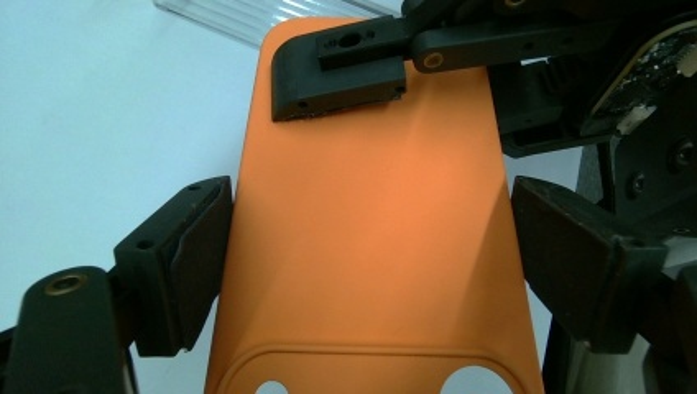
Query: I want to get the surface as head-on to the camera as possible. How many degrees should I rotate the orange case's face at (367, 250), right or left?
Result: Turn it left by 5 degrees.
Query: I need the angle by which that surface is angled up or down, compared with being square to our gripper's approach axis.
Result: Up by 39 degrees.
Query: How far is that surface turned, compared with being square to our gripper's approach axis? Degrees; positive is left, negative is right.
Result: -3
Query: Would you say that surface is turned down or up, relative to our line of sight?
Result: Up.
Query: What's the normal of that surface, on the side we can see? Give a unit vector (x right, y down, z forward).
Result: x=0.03, y=-0.36, z=-0.93
